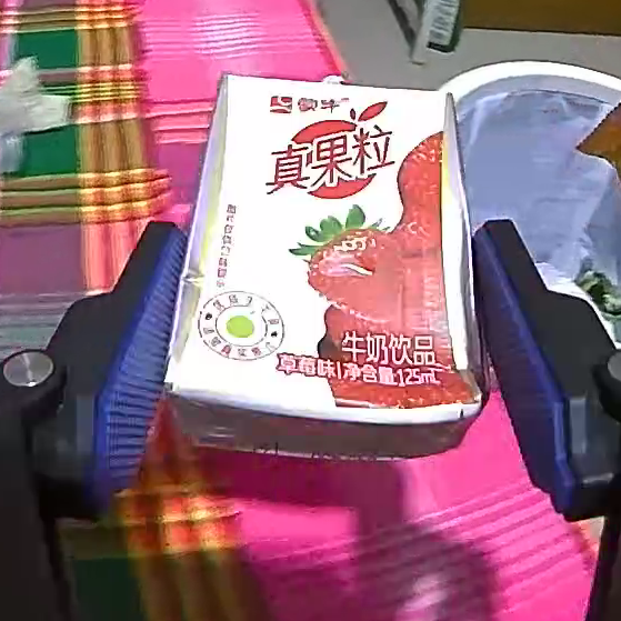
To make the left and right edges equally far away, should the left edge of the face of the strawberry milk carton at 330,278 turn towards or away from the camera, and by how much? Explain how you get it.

Normal (right, down, forward): x=0.04, y=-0.47, z=-0.88
Result: Turn it away from the camera by 4 deg.

